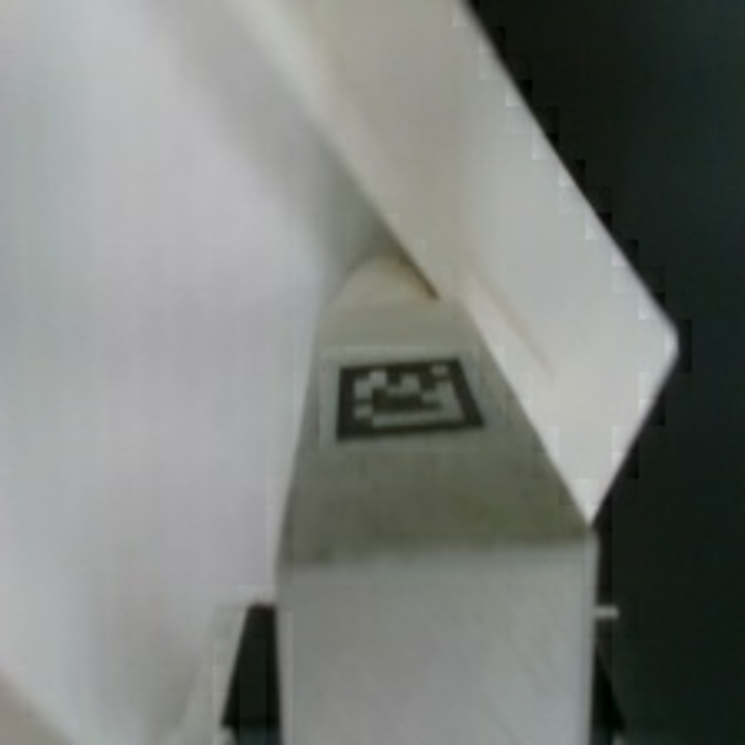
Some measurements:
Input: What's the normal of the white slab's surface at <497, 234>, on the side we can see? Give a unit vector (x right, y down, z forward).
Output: (0.02, 0.27, -0.96)
